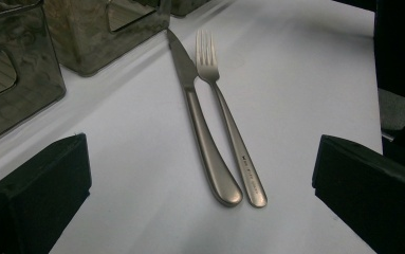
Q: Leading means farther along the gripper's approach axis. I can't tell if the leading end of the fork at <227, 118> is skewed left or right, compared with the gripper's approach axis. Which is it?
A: Left
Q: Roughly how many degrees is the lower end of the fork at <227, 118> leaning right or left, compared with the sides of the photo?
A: Right by 22°
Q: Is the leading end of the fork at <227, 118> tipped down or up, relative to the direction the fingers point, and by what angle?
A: Up by 33°
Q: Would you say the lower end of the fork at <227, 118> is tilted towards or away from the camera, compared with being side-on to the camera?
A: Towards the camera
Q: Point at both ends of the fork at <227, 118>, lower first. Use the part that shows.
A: <262, 206> and <193, 33>
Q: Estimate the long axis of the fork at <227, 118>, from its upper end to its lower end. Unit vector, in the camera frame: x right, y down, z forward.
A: [0.22, 0.76, -0.61]
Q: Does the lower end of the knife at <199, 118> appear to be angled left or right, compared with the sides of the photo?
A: Right
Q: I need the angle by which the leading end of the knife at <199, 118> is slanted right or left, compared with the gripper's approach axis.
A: Left by 11°
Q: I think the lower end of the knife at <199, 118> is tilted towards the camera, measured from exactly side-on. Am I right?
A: Yes
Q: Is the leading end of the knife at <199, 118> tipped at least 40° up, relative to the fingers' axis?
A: No
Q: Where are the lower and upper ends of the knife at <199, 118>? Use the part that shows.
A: <226, 208> and <171, 27>
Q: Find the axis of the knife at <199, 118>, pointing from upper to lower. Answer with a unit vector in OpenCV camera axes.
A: [0.23, 0.75, -0.62]
